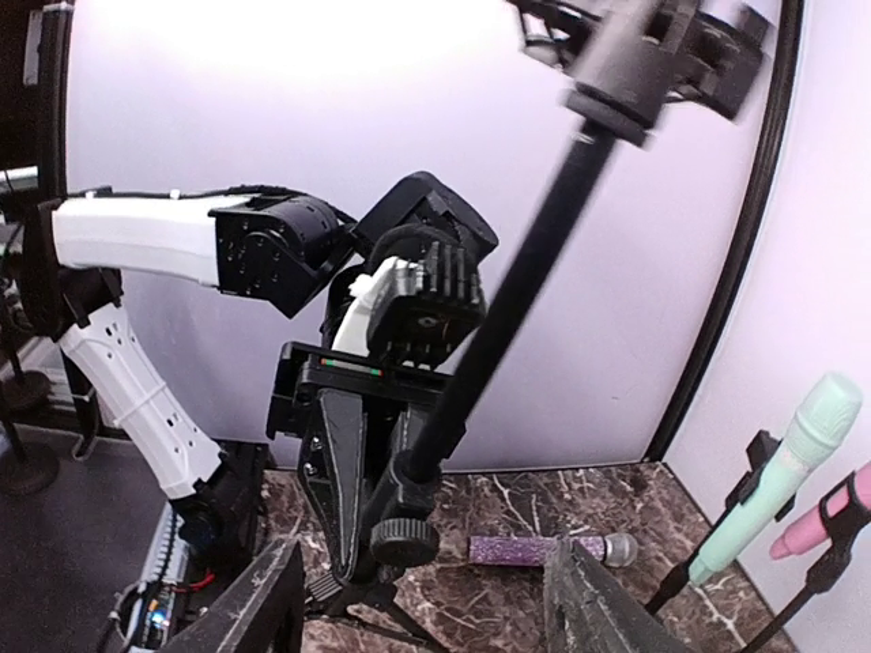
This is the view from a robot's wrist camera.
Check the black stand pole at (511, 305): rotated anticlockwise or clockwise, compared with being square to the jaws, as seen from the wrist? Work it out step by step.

Ends: lower (413, 480); upper (601, 127)
Axis, upper to lower (right, down, forward): x=-0.35, y=0.77, z=0.53
Fingers: x=-0.02, y=-0.43, z=0.90
Result: clockwise

